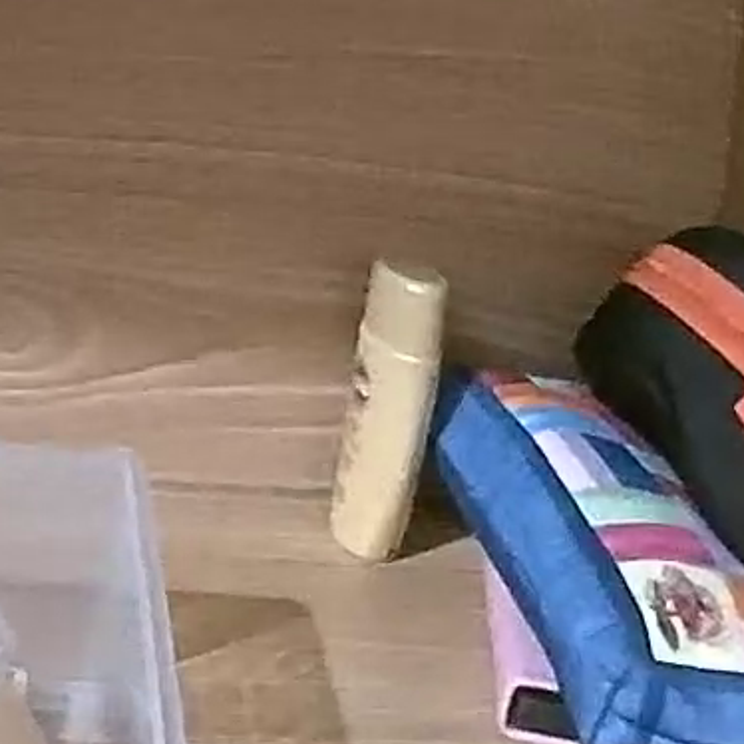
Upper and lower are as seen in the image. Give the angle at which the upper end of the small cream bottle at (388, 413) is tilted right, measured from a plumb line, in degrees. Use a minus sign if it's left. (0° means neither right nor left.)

-1

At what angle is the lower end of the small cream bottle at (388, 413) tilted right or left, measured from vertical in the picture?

left by 10°

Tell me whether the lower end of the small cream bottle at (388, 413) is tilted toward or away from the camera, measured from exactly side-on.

away

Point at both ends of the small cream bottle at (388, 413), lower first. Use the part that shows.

(360, 561) and (410, 265)

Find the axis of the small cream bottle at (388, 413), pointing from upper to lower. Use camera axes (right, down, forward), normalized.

x=-0.16, y=0.92, z=0.34

